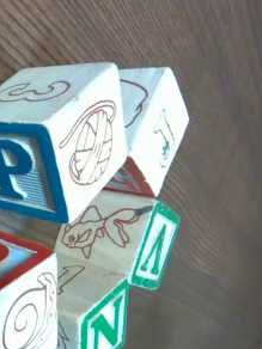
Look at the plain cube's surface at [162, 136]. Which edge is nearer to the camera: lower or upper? The upper edge
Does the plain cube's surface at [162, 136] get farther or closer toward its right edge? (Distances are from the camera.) Farther
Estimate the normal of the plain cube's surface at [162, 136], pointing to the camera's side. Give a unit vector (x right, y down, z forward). (0.89, 0.17, -0.42)
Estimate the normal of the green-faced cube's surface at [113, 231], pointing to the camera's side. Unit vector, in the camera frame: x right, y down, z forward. (-0.34, -0.29, -0.89)
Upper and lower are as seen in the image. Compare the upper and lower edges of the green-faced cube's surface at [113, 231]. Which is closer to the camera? The lower edge
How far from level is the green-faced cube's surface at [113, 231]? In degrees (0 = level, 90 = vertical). 90 deg
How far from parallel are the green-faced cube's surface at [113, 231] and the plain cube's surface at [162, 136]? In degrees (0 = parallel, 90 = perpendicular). 89 deg
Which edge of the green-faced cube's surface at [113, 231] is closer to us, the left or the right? The right edge
